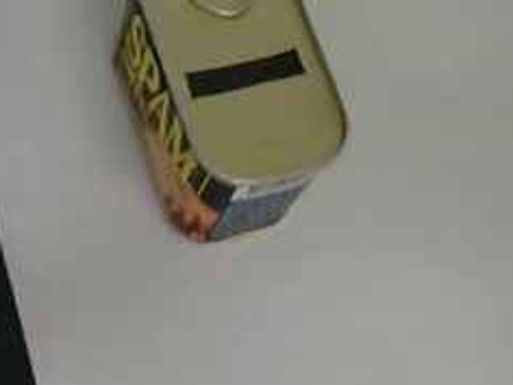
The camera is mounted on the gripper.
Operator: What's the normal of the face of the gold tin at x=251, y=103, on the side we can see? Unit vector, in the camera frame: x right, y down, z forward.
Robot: [0.31, -0.44, -0.84]
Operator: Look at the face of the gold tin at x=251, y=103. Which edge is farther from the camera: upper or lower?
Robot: the upper edge
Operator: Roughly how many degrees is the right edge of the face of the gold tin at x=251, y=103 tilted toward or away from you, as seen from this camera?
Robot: 20° away from me
